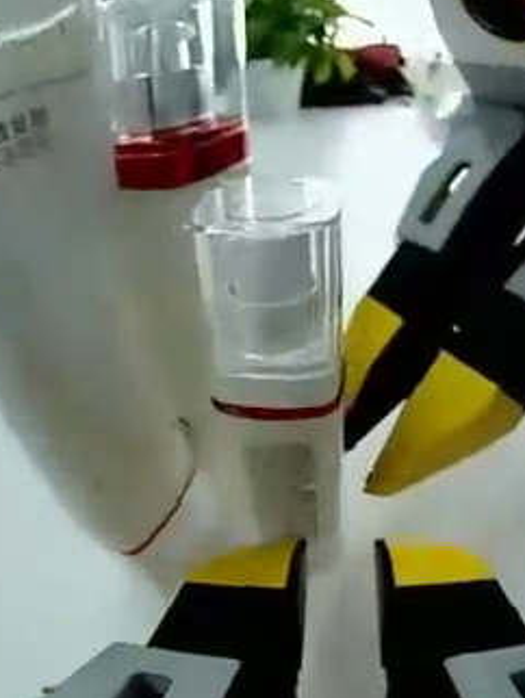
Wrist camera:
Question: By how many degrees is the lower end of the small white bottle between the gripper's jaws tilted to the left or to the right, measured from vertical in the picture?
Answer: to the right by 8 deg

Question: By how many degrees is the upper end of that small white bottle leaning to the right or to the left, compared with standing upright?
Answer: to the left by 3 deg

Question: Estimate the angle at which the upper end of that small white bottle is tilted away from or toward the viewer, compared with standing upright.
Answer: away from the viewer by 5 deg

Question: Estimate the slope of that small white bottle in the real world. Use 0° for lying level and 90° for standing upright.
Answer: 84 deg

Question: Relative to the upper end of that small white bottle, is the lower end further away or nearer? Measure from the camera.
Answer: further away

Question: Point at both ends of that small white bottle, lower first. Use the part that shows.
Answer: (310, 564) and (254, 176)

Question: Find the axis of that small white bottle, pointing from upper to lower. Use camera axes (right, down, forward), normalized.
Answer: (0.13, 0.83, 0.53)

